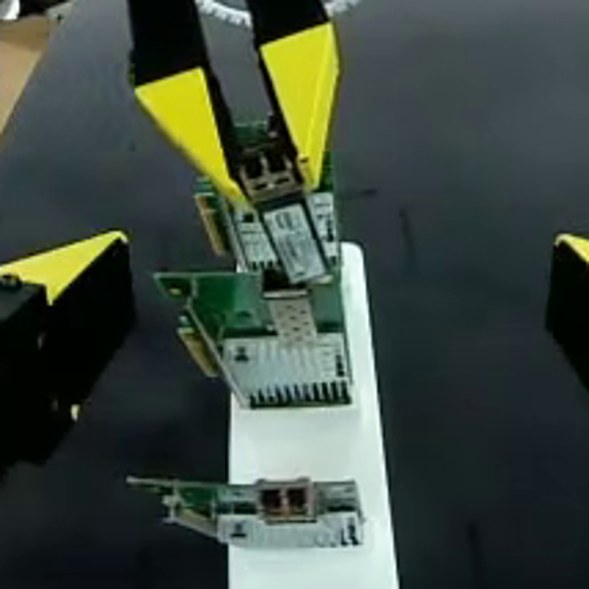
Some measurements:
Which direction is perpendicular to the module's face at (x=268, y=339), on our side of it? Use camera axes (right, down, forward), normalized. [-0.01, 0.81, -0.58]
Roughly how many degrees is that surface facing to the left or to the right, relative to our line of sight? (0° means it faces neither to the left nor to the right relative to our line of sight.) 4° left
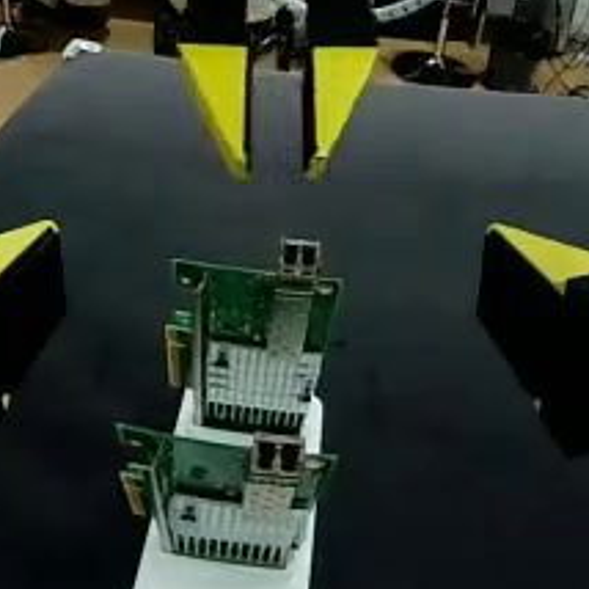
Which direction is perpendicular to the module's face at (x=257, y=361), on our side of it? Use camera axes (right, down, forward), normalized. [-0.04, 0.67, -0.74]
